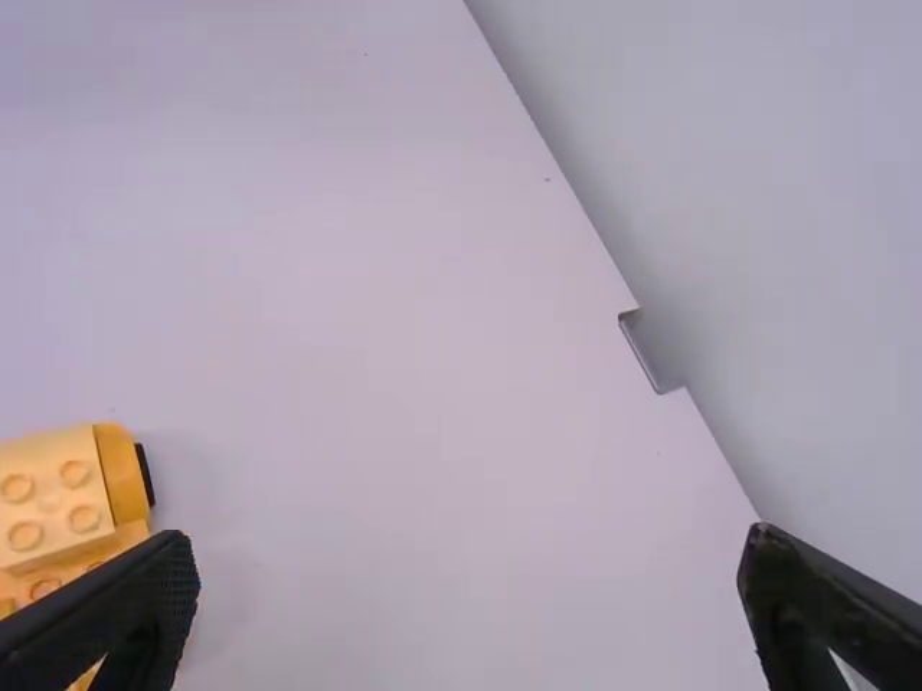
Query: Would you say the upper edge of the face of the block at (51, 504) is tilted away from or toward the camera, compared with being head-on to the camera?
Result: away
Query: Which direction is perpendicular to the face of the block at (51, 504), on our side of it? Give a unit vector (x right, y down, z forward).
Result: [0.44, -0.49, -0.75]
